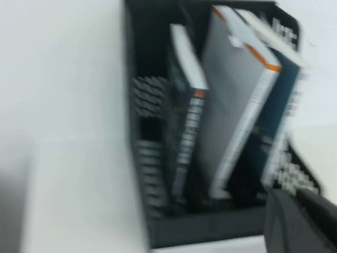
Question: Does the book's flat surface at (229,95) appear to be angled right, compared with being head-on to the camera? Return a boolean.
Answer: False

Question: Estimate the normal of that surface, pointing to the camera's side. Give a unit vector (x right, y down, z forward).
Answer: x=-0.95, y=-0.05, z=-0.31

